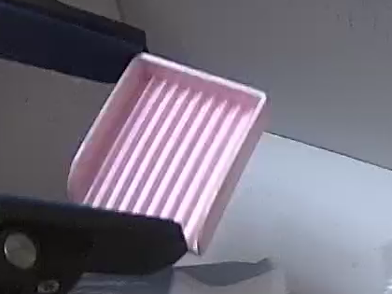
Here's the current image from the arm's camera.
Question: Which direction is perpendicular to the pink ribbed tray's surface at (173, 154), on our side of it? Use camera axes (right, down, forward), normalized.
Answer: [-0.31, -0.50, -0.81]

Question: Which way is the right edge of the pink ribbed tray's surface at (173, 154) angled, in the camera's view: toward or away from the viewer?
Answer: Toward the viewer.

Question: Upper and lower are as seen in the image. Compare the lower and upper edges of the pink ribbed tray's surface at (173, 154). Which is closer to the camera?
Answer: The lower edge.

